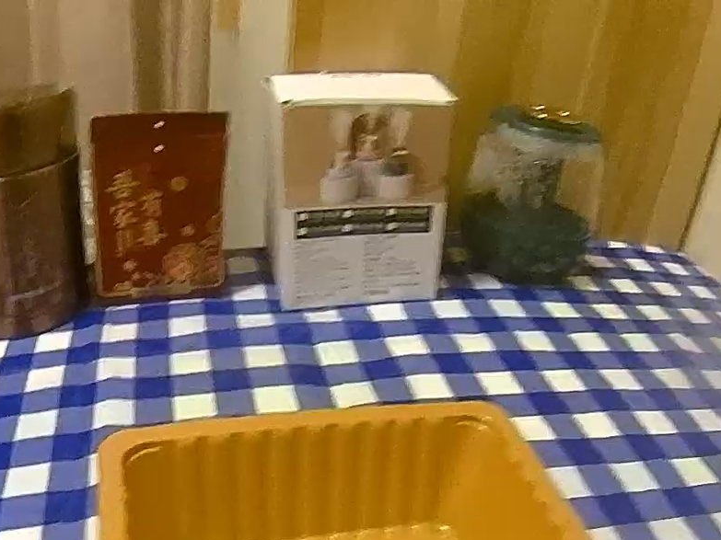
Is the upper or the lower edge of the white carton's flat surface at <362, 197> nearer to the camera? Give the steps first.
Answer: Normal (right, down, forward): [0.21, 0.42, -0.88]
Result: Upper.
